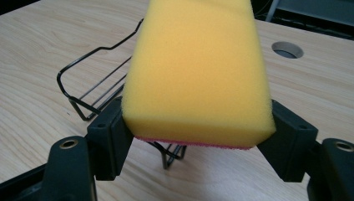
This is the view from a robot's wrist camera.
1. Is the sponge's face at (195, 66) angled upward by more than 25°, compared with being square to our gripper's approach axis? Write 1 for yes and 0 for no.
1
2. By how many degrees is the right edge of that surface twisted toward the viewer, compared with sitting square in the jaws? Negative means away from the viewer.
-2
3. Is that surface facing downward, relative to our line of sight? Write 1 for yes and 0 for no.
0
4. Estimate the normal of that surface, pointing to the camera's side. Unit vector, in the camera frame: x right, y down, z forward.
[0.05, -0.44, -0.90]
